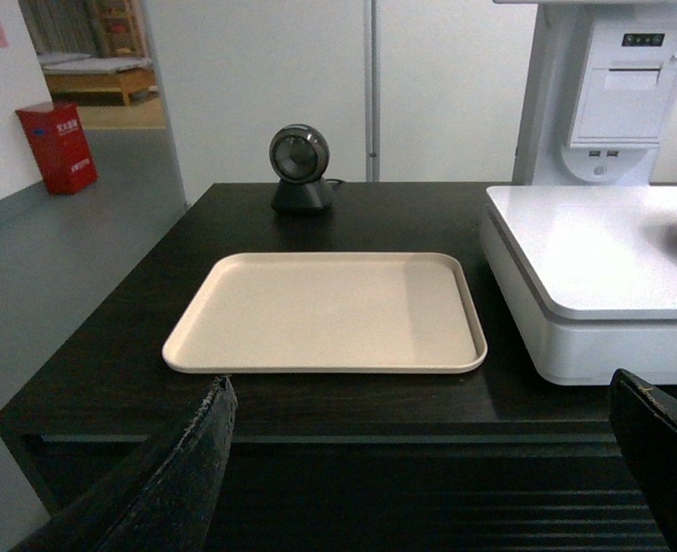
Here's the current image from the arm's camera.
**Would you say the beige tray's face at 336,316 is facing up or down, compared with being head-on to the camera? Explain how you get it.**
Normal (right, down, forward): (-0.06, -0.86, -0.51)
Result: up

